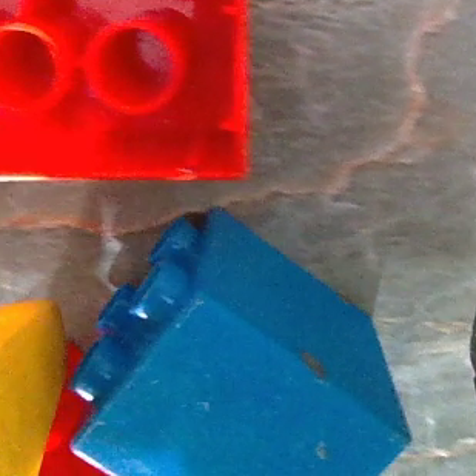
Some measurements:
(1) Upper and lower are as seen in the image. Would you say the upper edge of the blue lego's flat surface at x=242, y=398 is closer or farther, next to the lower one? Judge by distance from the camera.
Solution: Closer
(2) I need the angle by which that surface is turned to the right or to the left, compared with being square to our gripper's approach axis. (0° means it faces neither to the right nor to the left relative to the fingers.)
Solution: To the right by 3 deg
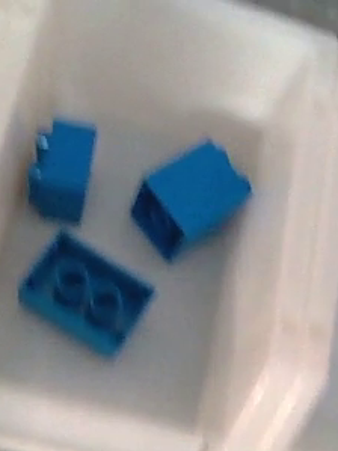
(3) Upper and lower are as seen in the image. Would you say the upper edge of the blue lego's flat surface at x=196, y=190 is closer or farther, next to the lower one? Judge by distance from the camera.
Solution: Farther
